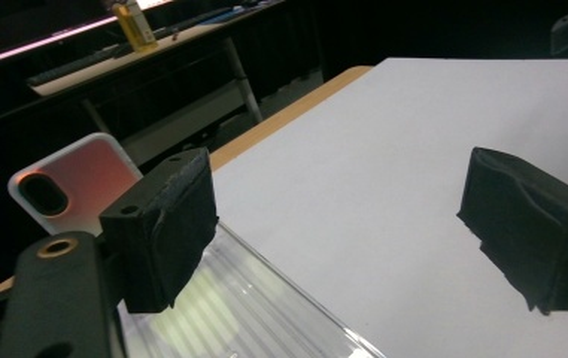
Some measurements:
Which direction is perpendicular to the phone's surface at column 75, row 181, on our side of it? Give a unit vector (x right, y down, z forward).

x=0.64, y=0.02, z=-0.77

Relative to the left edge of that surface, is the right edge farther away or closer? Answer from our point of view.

Farther away

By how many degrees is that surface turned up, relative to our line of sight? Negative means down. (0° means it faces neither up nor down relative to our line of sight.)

-2

